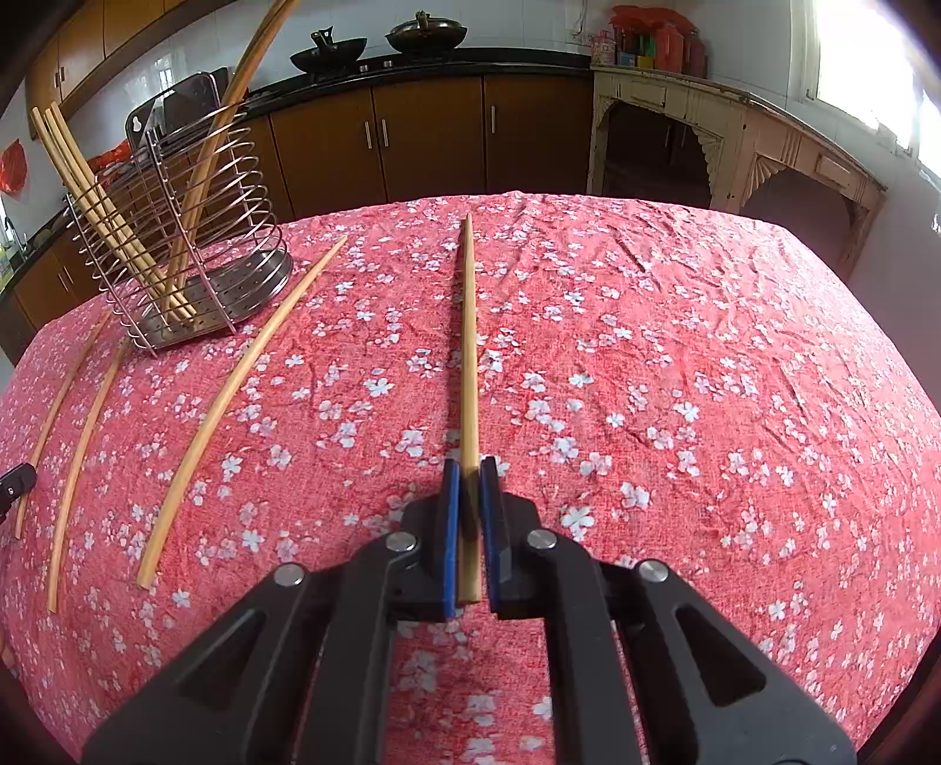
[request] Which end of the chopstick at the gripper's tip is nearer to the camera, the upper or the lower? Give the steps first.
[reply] Ends: lower (470, 602); upper (468, 212)
Axis, upper to lower (right, down, forward): (0.01, 0.76, -0.65)
Result: the lower end
